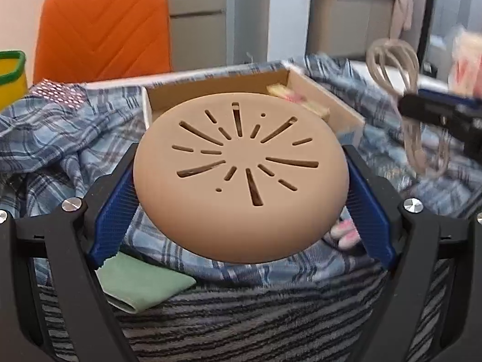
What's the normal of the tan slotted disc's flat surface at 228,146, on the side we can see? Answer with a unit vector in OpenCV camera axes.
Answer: (0.03, -0.64, -0.77)
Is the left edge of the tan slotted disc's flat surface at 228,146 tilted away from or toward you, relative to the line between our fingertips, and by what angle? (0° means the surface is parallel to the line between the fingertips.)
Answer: Toward by 1 degree.
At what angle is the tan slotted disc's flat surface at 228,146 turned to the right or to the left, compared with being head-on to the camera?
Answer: 0 degrees.
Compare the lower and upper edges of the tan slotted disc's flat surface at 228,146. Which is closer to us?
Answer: Lower.
